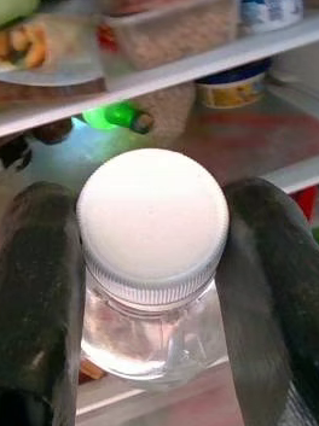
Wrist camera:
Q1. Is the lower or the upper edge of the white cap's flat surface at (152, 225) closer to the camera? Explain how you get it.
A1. Normal (right, down, forward): x=0.06, y=-0.41, z=-0.91
Result: lower

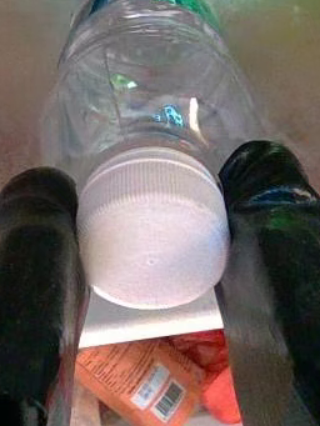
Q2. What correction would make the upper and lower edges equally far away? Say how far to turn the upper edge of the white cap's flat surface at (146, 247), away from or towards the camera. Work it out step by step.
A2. Normal (right, down, forward): x=0.00, y=0.39, z=-0.92
Result: turn it 27 degrees away from the camera

